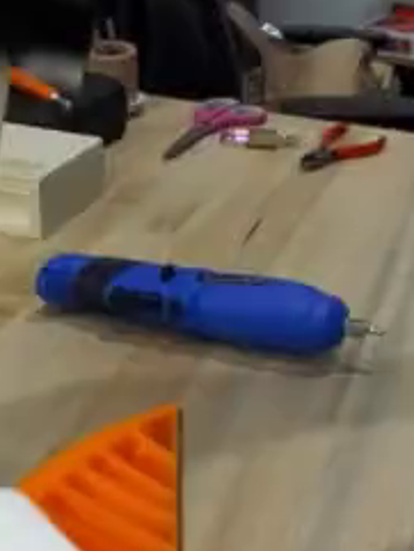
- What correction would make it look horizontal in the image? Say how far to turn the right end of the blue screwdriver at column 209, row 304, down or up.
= turn it up by 10 deg
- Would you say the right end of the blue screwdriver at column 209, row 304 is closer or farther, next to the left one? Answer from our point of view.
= closer
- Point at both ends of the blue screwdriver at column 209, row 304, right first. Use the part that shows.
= column 382, row 335 and column 38, row 273
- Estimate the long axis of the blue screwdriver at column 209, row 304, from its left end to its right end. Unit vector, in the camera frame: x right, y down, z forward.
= x=0.95, y=0.16, z=-0.27
